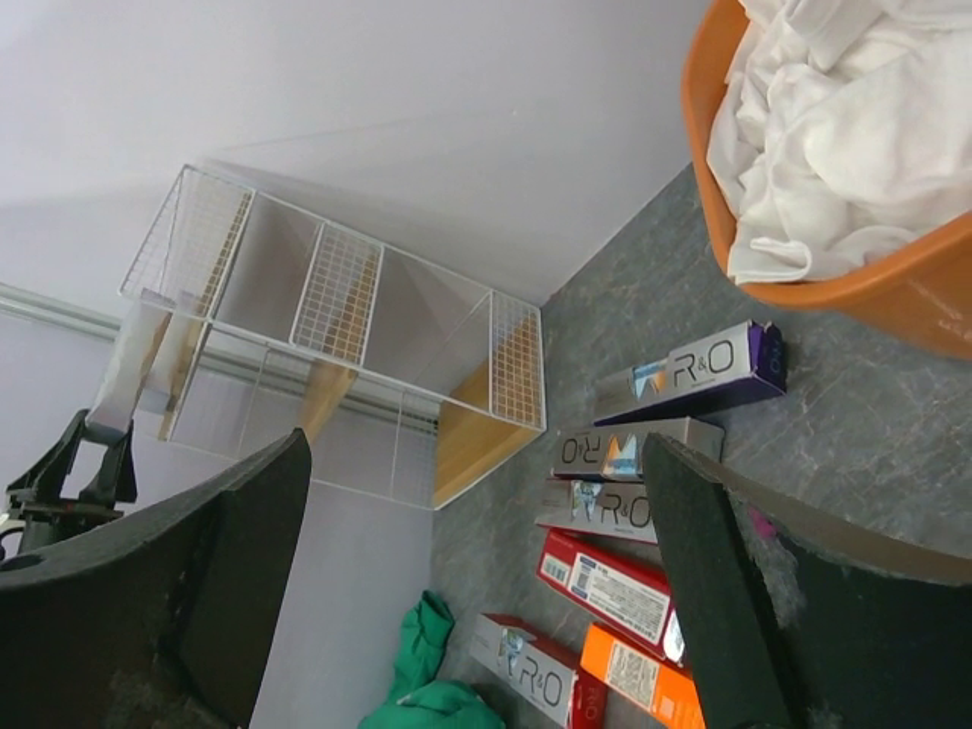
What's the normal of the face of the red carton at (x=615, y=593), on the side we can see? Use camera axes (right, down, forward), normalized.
x=-0.85, y=-0.33, z=-0.42
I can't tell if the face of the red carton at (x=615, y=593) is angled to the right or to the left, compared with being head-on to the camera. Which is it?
to the left
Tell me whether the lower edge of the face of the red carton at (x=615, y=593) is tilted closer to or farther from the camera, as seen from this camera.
closer to the camera
